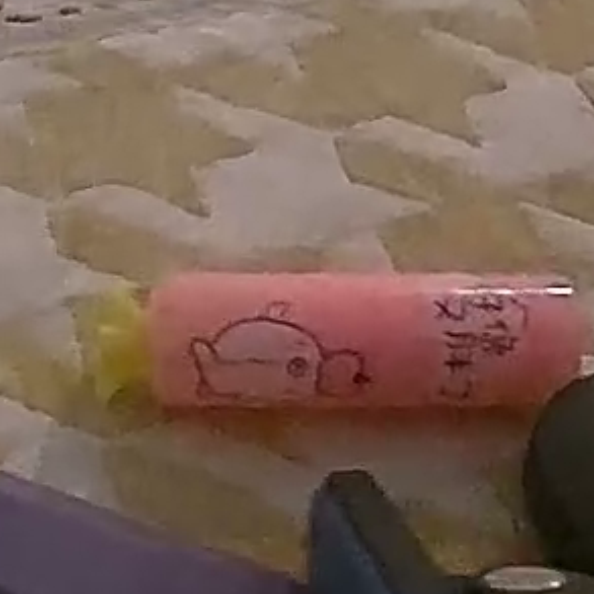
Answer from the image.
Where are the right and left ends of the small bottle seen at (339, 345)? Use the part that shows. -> (586, 342) and (92, 343)
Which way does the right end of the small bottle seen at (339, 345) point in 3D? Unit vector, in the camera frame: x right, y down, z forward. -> (1.00, 0.00, 0.05)
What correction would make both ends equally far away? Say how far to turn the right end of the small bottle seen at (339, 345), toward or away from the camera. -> Turn it toward the camera by 5°
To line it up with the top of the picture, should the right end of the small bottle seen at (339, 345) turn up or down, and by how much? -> 0°
